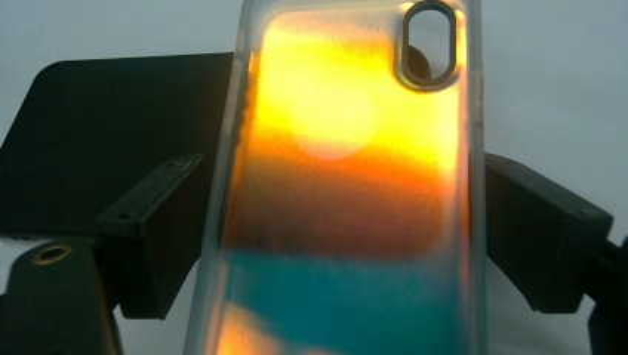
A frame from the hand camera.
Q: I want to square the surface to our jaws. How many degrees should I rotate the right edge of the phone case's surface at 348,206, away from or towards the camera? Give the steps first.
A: Normal (right, down, forward): (-0.12, -0.23, -0.96)
Line between the fingertips: (1.00, 0.01, 0.01)
Result: Turn it away from the camera by 8 deg.
